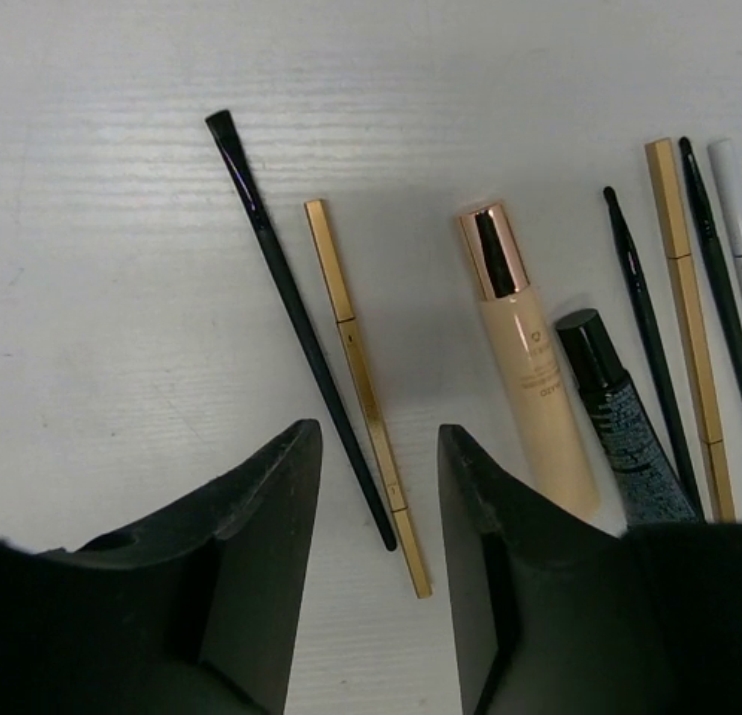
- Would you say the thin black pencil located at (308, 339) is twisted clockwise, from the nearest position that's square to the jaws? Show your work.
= Ends: upper (216, 112); lower (394, 549)
Axis, lower to upper (right, down, forward): (-0.34, -0.91, -0.25)
Fingers: (0.04, -0.76, 0.65)
Result: no
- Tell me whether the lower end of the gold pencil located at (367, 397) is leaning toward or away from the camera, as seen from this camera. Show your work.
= Ends: lower (424, 598); upper (312, 200)
Axis, upper to lower (right, down, forward): (0.25, 0.94, 0.25)
Result: away from the camera
